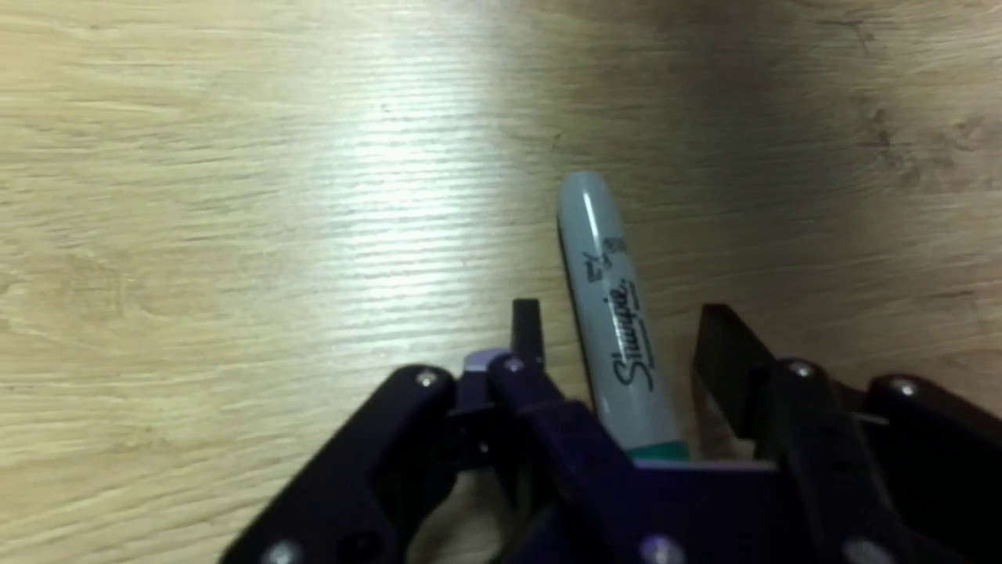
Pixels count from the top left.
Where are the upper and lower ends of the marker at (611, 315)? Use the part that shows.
(577, 171) and (647, 466)
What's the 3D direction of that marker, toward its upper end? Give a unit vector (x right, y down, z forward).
x=-0.17, y=-0.94, z=0.31
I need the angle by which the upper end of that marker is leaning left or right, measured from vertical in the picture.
Left by 13°.
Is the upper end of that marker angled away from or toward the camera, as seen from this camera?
Away.
